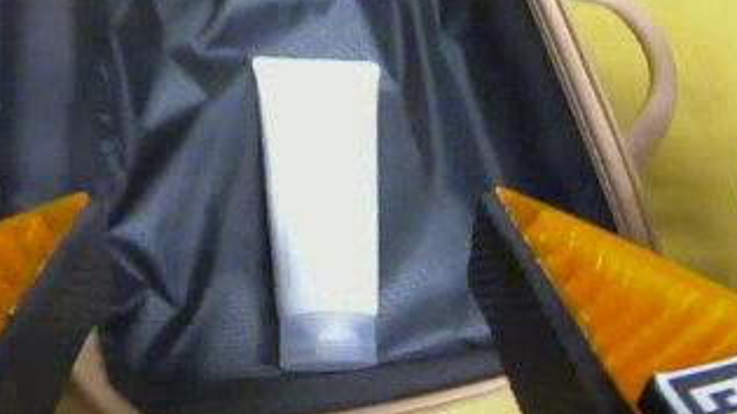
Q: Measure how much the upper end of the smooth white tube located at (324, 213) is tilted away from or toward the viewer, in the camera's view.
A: Away by 21 degrees.
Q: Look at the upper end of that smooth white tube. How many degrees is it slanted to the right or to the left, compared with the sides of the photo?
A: Left by 1 degree.
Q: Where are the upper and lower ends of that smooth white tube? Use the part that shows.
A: (320, 55) and (328, 369)
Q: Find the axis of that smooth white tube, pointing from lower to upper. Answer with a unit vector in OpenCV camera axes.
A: x=-0.05, y=-0.94, z=0.34
